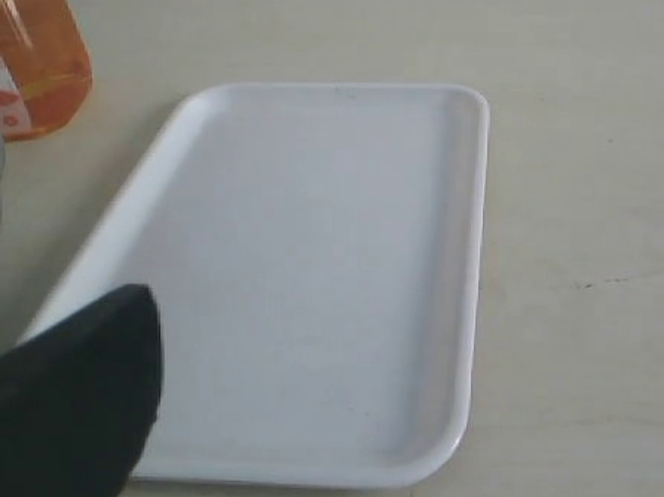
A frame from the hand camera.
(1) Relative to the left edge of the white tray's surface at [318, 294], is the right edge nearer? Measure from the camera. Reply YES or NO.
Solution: YES
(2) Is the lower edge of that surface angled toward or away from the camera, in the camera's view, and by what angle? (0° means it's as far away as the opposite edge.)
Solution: 42 deg toward.
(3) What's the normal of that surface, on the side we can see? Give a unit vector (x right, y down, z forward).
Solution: (-0.16, -0.70, -0.69)
